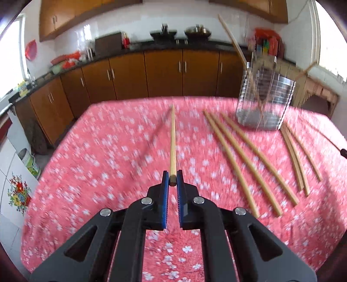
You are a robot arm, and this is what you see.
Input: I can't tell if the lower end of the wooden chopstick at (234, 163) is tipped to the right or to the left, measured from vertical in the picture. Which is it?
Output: right
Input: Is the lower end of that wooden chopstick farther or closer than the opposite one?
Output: closer
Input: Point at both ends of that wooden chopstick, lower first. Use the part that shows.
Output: (257, 218) and (204, 110)
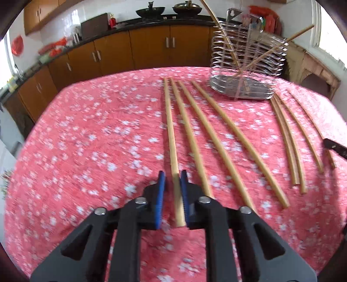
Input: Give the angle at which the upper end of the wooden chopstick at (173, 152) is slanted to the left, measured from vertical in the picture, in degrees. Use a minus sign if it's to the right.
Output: 6
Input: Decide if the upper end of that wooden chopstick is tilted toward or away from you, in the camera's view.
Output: away
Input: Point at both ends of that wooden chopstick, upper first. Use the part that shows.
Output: (165, 77) and (181, 226)
